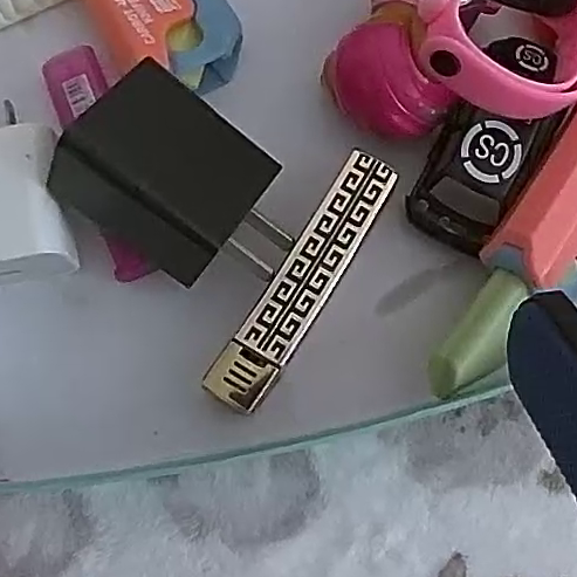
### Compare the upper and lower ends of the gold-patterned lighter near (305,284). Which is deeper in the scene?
upper

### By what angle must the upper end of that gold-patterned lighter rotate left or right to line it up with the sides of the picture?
turn it left by 32 degrees

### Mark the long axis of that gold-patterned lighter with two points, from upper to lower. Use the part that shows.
(379,158) and (226,406)

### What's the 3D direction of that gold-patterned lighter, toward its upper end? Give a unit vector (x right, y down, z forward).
(0.52, -0.84, 0.14)

